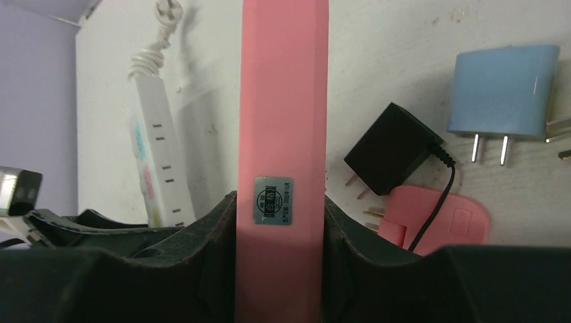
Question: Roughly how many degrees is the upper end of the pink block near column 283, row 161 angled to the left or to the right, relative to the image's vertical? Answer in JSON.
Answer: {"direction": "none", "degrees": 0}

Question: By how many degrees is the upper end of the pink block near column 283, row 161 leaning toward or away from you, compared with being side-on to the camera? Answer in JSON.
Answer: {"direction": "toward", "degrees": 1}

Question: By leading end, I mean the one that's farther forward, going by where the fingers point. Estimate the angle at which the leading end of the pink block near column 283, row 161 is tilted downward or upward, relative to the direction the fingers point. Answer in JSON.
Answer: {"direction": "up", "degrees": 41}

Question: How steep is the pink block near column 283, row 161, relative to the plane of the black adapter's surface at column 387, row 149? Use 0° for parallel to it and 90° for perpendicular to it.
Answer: 2 deg

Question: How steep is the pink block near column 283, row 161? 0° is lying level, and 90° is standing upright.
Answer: 3 deg

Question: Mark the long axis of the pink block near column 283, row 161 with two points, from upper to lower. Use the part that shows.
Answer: column 282, row 0 and column 284, row 322

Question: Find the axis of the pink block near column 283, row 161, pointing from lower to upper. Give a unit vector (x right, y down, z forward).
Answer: [-0.01, -1.00, -0.01]

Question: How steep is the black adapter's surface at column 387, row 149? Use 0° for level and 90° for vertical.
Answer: 1 deg

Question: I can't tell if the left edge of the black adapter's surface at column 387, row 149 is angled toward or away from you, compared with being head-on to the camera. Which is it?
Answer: away

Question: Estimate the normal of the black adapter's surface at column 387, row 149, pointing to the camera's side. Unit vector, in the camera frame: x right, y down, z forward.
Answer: [-0.64, -0.03, -0.77]

